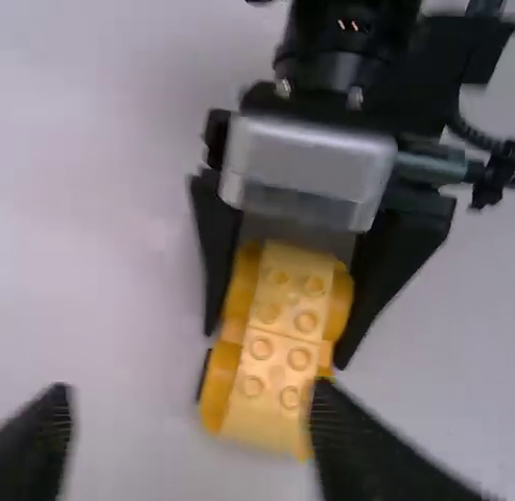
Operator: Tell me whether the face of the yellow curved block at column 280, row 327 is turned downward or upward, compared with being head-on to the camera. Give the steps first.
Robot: Normal (right, down, forward): (0.07, -0.36, -0.93)
Result: Up
